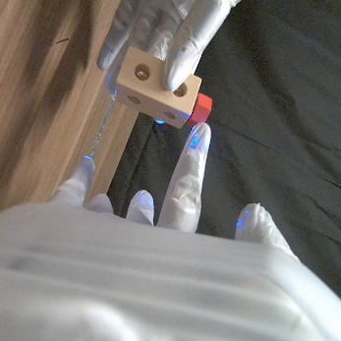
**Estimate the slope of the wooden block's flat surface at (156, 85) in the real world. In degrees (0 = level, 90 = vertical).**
83°.

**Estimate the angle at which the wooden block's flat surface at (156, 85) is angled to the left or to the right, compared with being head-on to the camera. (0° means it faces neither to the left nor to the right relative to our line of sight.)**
9° to the right.

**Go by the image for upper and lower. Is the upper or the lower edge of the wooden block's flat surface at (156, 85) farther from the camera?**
The upper edge.

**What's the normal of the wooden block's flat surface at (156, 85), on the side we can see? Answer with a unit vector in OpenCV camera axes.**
(0.20, -0.13, -0.97)

